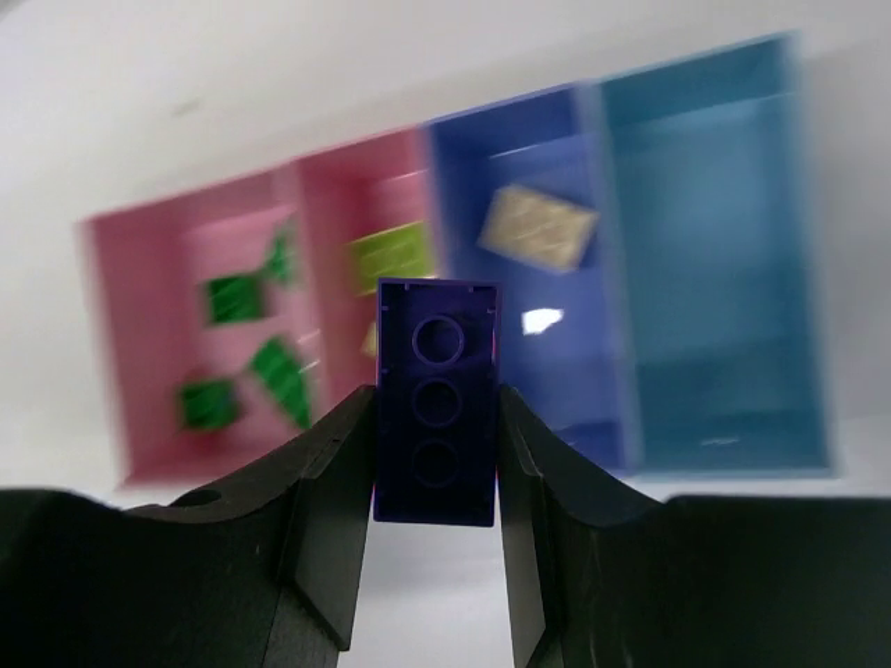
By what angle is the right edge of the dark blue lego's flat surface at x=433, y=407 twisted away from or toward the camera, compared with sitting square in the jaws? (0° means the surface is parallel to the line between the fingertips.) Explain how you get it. Normal (right, down, forward): [-0.02, -0.10, -1.00]
Line between the fingertips: [1.00, 0.00, -0.03]
Result: 1° away from the camera
